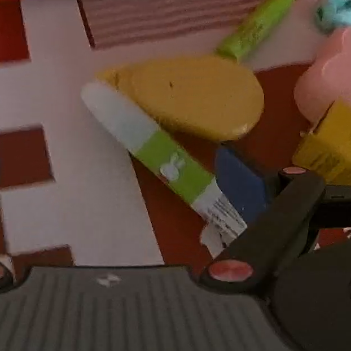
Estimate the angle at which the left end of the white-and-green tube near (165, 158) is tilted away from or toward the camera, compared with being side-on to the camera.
Away by 11 degrees.
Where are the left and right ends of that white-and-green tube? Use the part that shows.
(89, 82) and (241, 232)
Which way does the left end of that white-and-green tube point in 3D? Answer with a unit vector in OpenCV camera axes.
(-0.70, -0.70, 0.13)
